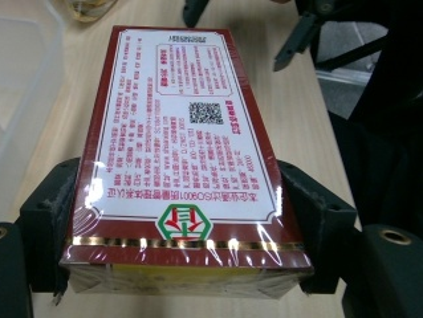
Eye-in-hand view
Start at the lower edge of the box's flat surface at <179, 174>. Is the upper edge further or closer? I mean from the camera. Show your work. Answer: Normal (right, down, forward): [0.20, -0.63, -0.75]
Result: further
